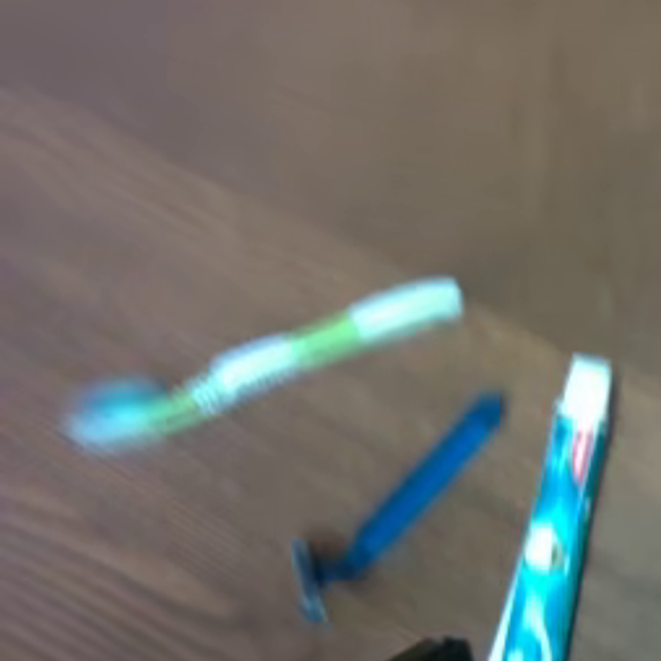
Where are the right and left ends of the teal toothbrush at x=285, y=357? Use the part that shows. x=457, y=285 and x=76, y=445
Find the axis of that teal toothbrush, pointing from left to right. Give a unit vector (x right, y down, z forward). (0.77, -0.38, -0.52)
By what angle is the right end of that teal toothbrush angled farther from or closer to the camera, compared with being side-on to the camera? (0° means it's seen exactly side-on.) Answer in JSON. {"direction": "closer", "degrees": 35}
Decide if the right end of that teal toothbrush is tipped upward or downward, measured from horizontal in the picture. Up
